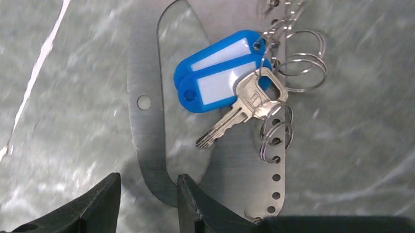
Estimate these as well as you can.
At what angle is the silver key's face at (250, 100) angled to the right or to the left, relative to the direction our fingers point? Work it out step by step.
Normal (right, down, forward): (-0.04, 0.19, -0.98)
Fingers: (-0.12, -0.69, 0.72)
Result: Left by 14°.
